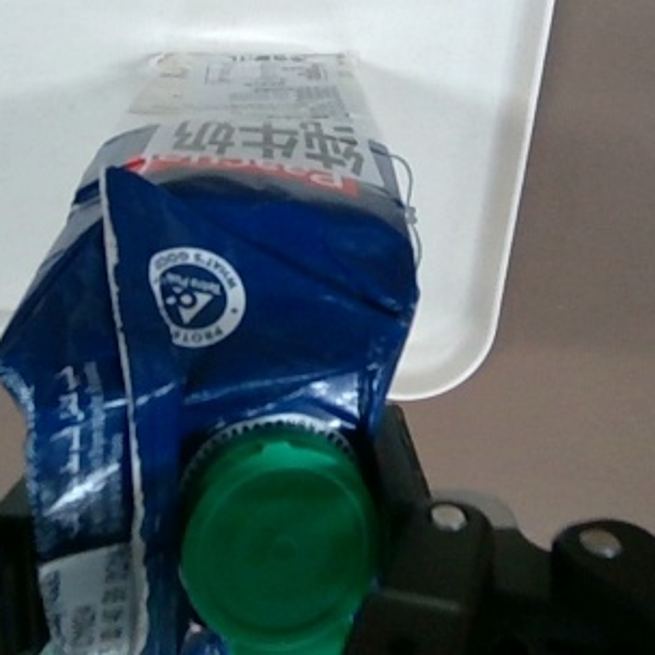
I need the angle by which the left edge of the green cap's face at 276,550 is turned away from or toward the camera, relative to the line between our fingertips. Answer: Toward the camera by 5 deg
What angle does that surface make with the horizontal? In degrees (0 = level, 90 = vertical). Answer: 16 deg
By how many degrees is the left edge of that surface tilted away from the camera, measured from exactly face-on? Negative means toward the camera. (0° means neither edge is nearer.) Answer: -6
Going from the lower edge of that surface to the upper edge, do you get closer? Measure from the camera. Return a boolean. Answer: True
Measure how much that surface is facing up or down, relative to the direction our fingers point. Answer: Up by 5 deg
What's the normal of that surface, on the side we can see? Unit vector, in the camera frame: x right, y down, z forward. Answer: (0.14, 0.25, -0.96)
